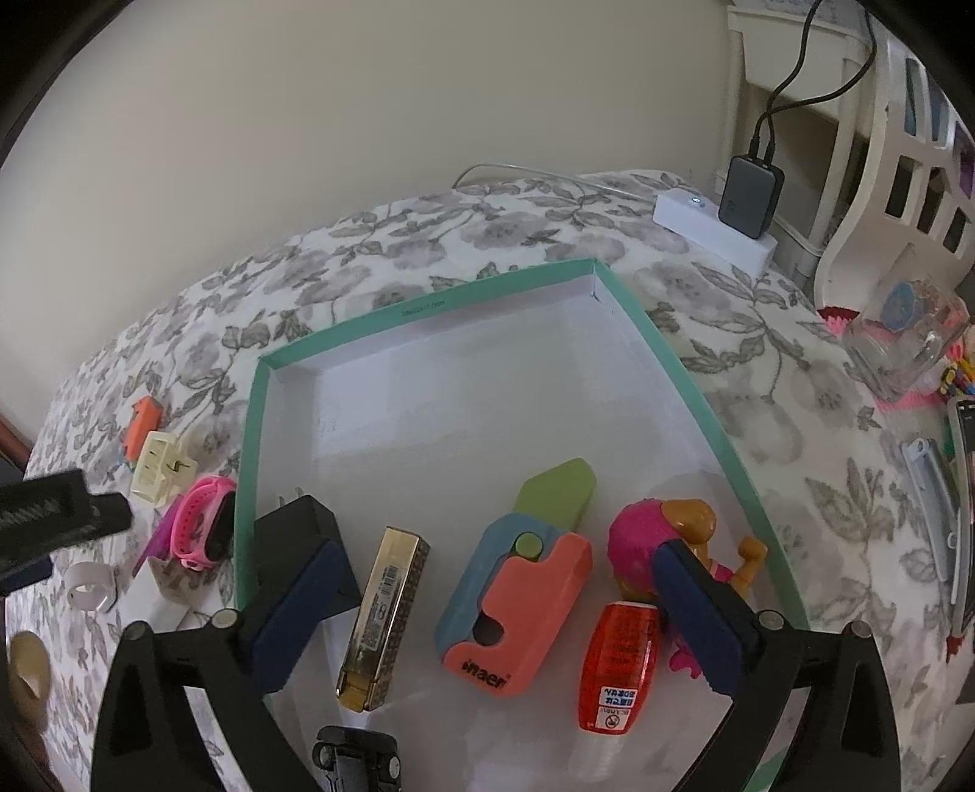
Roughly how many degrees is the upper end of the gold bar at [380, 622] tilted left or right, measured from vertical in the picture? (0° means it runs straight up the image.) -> Right by 16°.
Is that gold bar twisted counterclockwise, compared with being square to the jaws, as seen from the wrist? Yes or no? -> No.
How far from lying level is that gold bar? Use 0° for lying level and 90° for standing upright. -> 2°.
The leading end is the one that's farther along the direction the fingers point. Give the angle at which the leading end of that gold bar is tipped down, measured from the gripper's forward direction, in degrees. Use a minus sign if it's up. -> -48
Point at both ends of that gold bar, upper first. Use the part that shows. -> [408, 531] and [356, 712]
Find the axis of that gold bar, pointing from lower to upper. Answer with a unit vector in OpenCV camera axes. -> [0.25, -0.82, 0.51]
